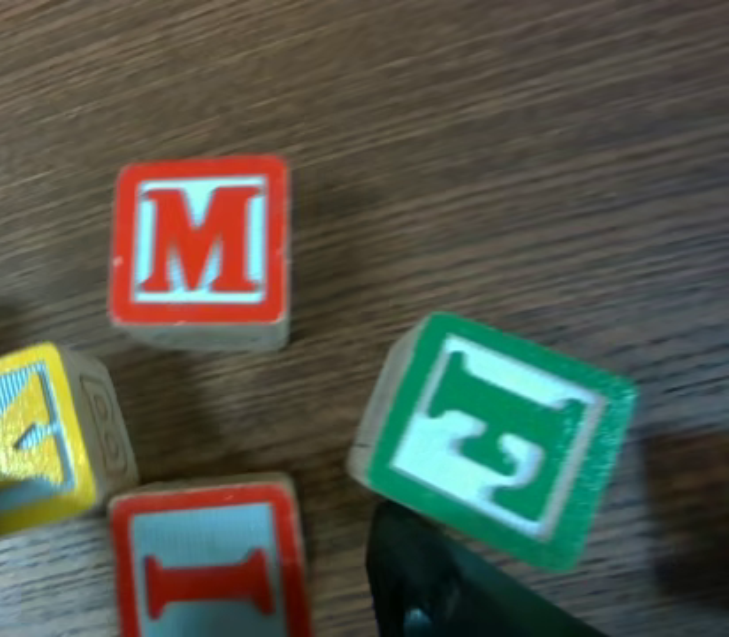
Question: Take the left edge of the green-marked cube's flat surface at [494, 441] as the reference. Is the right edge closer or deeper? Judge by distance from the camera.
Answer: Deeper.

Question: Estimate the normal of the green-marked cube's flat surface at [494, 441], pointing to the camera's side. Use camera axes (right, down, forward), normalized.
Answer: x=0.08, y=-0.23, z=-0.97

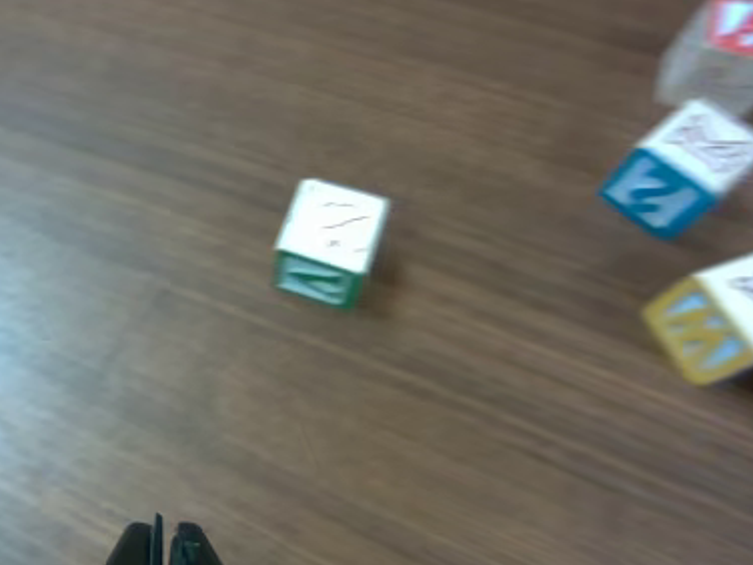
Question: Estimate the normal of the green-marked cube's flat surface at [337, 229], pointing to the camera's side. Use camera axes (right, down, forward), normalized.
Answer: x=0.19, y=-0.44, z=-0.88

